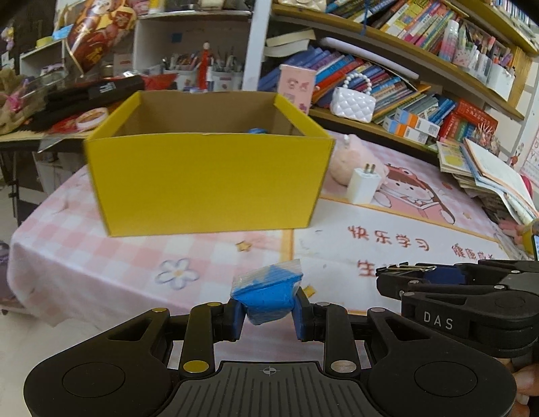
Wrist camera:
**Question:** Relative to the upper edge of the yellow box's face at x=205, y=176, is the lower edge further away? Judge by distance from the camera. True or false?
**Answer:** True

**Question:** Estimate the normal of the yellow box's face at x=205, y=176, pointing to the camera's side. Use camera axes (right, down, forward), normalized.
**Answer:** x=0.22, y=0.62, z=-0.75

